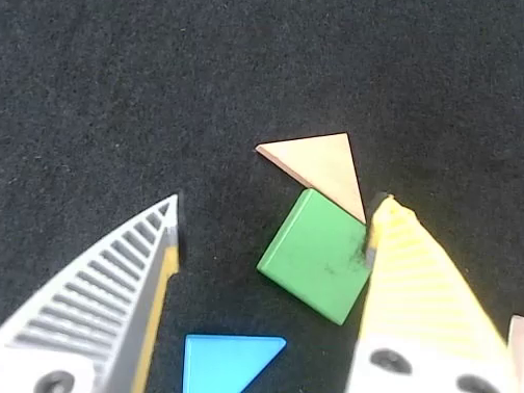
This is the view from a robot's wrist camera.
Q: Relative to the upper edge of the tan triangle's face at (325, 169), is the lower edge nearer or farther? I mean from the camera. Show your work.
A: Normal (right, down, forward): [0.26, -0.08, -0.96]
Result: Nearer.
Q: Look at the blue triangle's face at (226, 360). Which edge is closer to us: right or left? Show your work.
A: Normal (right, down, forward): [0.22, -0.09, -0.97]
Result: Left.
